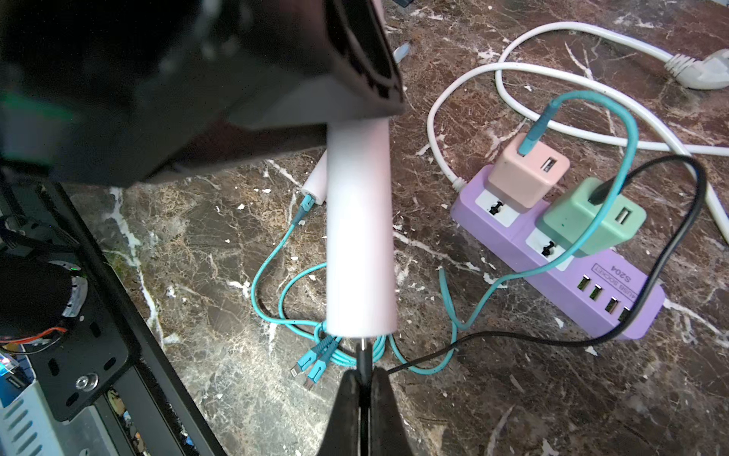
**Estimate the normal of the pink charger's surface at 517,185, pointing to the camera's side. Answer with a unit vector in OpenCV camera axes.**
x=-0.67, y=0.71, z=-0.21

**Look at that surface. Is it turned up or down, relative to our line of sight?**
down

